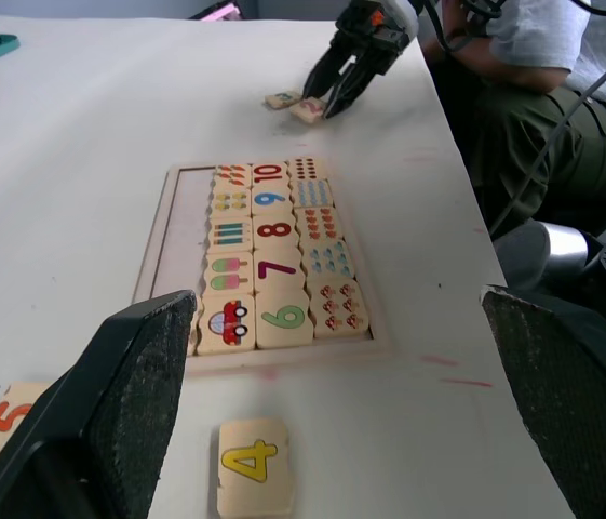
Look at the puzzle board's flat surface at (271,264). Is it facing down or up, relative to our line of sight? up
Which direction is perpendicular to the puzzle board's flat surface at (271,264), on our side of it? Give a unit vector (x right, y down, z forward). x=-0.01, y=-0.76, z=-0.65
